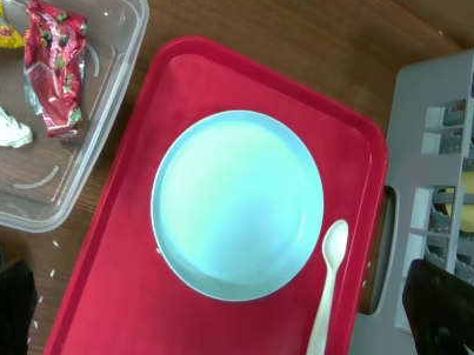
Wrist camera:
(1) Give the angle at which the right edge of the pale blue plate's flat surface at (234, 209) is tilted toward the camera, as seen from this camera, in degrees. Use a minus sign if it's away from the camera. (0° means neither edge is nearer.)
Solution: -23
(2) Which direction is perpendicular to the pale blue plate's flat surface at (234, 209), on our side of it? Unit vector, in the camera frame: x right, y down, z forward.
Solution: x=0.39, y=-0.02, z=-0.92
